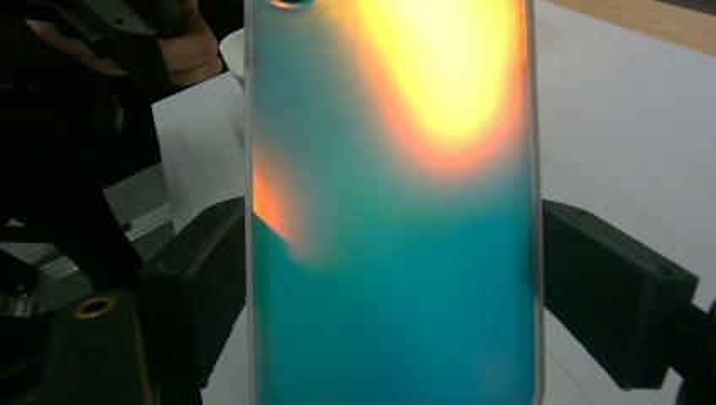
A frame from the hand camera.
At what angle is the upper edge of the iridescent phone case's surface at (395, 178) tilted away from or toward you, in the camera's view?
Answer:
8 degrees away from me
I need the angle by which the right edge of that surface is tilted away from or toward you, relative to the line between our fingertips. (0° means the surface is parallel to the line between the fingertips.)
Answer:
3 degrees away from me
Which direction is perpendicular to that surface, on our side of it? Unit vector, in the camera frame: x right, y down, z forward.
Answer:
x=0.06, y=-0.07, z=-1.00
